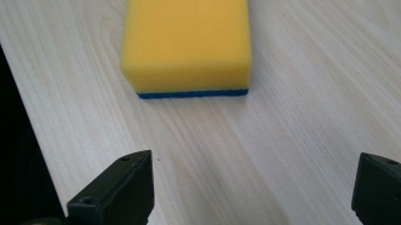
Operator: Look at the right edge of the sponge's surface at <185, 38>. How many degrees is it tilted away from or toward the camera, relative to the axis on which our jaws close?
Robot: Toward the camera by 1 degree.
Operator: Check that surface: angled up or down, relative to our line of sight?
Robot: Up.
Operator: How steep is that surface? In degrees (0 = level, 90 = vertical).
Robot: 1 degree.
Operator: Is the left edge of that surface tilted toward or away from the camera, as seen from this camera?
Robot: Away from the camera.
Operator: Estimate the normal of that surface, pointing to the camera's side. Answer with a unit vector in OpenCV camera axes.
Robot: (-0.11, -0.38, -0.92)
